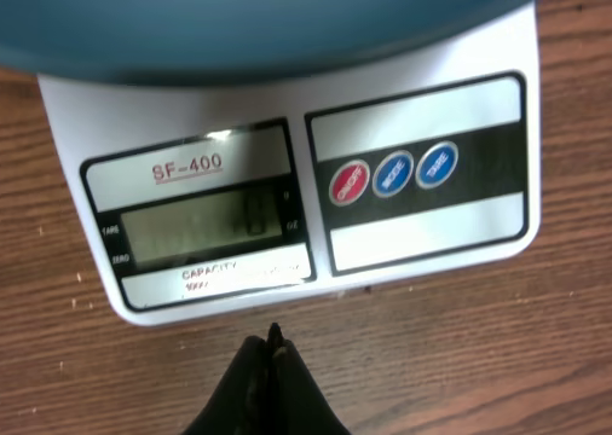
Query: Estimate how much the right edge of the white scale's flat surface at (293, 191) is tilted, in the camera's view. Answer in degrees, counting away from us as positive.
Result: 4
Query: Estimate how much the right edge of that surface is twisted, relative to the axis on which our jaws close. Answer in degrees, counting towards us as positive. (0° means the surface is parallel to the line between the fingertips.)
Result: -1
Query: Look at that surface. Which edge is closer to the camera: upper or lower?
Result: upper
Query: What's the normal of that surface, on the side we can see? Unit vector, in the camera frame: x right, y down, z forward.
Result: (0.09, 0.27, -0.96)
